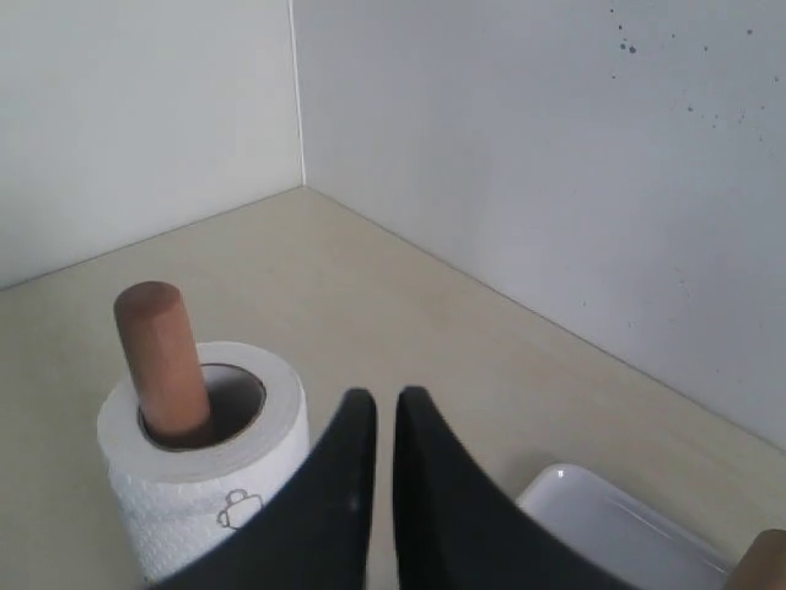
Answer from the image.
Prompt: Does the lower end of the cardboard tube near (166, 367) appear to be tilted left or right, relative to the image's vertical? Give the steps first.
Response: Ends: lower (191, 452); upper (140, 283)
Result: right

